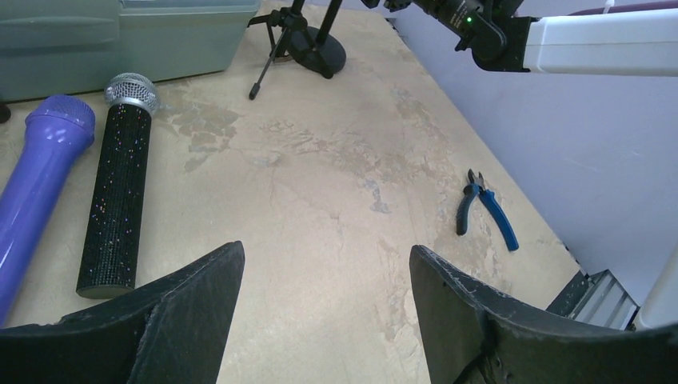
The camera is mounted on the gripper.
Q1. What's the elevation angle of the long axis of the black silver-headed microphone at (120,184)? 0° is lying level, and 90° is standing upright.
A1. 3 degrees

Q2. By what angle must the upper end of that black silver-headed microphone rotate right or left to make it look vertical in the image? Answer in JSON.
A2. {"turn": "left", "degrees": 7}

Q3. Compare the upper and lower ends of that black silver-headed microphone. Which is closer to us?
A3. Lower

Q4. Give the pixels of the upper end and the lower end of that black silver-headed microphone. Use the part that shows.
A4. (133,73) and (106,298)

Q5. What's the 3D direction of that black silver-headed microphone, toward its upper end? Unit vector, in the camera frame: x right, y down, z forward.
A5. [-0.18, -0.87, 0.45]

